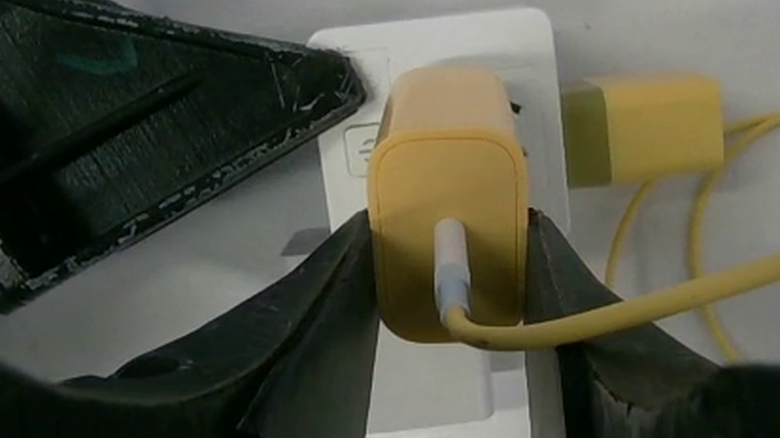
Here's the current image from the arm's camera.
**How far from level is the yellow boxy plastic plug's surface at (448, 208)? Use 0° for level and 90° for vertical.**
30°.

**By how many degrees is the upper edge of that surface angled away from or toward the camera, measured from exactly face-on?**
24° toward the camera.

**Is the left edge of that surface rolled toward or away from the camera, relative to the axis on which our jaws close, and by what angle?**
5° toward the camera.

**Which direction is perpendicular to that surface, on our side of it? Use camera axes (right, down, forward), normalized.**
(-0.03, 0.42, -0.91)

